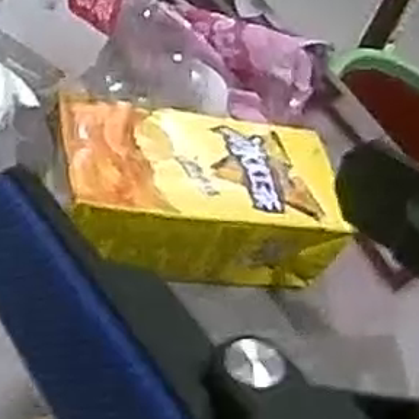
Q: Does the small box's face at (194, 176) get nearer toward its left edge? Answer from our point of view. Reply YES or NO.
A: YES
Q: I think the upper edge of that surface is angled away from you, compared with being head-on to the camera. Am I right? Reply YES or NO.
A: YES
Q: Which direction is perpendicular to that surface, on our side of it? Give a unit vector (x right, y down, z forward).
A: [0.46, -0.63, -0.63]
